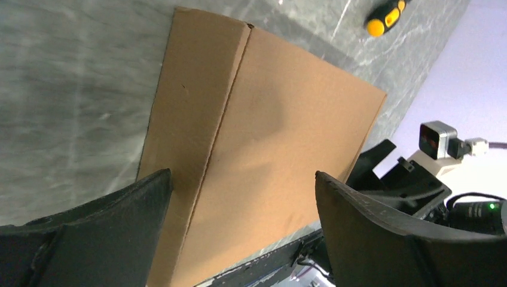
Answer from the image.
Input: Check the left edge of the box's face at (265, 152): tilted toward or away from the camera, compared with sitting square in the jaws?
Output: Toward.
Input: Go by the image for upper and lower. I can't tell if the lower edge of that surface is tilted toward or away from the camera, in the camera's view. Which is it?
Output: Away.
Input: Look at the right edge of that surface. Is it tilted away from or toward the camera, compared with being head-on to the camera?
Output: Away.
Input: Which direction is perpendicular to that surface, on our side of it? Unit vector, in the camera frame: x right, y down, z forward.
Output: x=0.70, y=0.43, z=-0.56
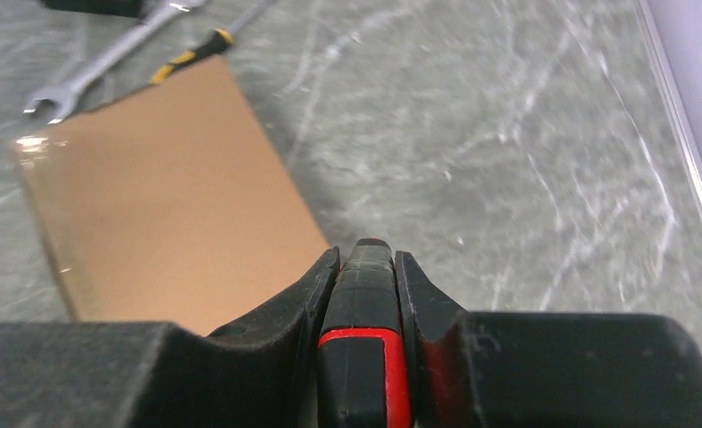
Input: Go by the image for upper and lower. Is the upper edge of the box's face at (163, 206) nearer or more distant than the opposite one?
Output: More distant.
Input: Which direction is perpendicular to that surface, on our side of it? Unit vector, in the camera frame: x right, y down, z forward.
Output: x=-0.02, y=-0.26, z=-0.96
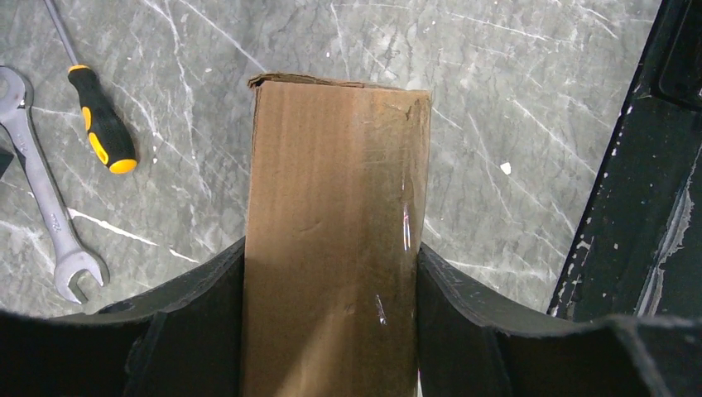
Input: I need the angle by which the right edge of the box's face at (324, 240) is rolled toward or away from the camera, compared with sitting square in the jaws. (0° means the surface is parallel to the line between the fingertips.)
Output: 2 degrees away.
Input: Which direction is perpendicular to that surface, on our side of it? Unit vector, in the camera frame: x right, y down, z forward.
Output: x=0.04, y=-0.09, z=-0.99
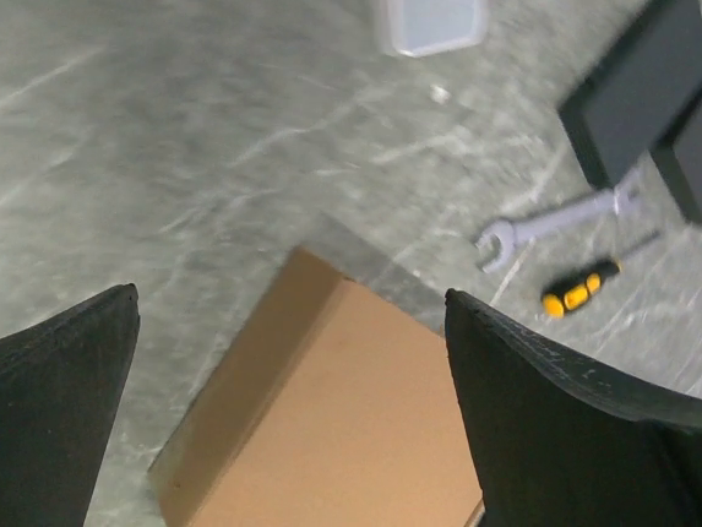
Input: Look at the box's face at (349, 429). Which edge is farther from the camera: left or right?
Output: Right.
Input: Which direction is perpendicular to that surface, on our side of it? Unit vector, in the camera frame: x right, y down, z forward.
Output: x=0.54, y=0.34, z=-0.77
